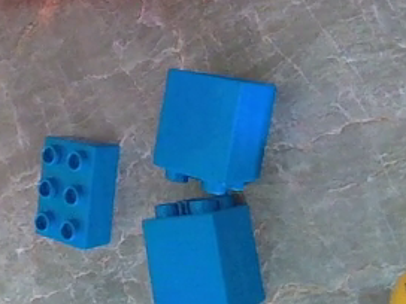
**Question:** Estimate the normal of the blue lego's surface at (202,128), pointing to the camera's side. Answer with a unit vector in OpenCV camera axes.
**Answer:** [-0.47, 0.04, -0.88]

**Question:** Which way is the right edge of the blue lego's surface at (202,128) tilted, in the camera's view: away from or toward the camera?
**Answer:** toward the camera

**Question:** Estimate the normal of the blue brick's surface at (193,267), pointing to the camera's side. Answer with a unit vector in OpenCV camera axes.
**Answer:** [-0.47, 0.04, -0.88]

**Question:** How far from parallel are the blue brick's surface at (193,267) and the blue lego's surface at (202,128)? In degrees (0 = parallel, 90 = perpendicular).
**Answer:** 0 degrees

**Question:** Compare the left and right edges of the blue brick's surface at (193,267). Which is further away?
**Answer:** the left edge

